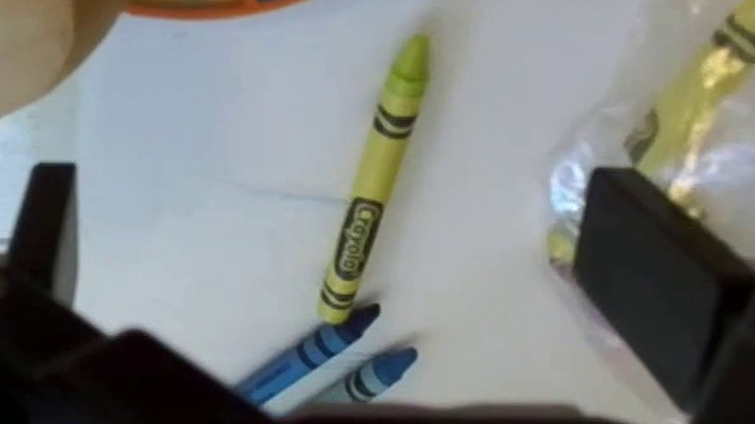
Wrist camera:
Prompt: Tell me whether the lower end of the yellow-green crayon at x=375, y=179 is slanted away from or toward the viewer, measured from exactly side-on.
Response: Away.

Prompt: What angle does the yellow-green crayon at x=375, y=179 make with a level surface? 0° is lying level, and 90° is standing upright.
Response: 2 degrees.

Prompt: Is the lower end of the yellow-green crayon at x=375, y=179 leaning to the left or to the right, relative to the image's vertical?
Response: Left.

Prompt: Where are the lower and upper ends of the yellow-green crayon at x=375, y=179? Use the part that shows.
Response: x=329, y=322 and x=422, y=35

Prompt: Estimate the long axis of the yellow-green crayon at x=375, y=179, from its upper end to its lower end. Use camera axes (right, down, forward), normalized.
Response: (-0.24, 0.70, 0.67)

